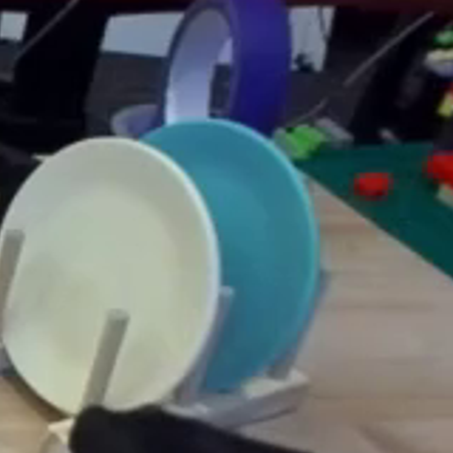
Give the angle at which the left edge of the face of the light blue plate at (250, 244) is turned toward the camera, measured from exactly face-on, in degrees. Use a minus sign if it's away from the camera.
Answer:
-35
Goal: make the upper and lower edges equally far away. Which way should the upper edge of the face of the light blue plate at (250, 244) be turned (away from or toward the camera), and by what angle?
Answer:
turn it toward the camera by 1 degree
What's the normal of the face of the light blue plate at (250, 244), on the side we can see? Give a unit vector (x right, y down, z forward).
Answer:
(-0.59, -0.03, -0.81)
